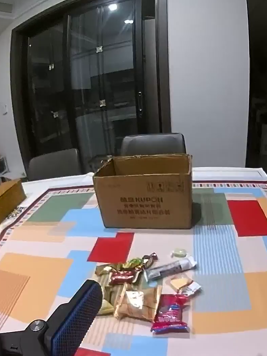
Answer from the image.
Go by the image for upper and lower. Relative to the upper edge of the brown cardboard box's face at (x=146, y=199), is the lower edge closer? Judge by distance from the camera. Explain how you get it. Normal (right, down, forward): x=-0.27, y=0.42, z=-0.87
Result: no
